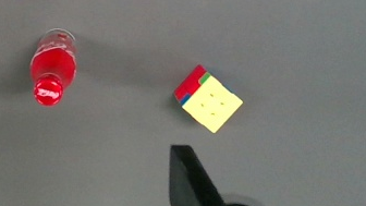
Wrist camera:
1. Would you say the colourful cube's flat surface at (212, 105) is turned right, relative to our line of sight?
yes
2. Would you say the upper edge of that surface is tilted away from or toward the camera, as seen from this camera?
toward the camera
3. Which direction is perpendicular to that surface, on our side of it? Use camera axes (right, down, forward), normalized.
(0.22, 0.35, -0.91)
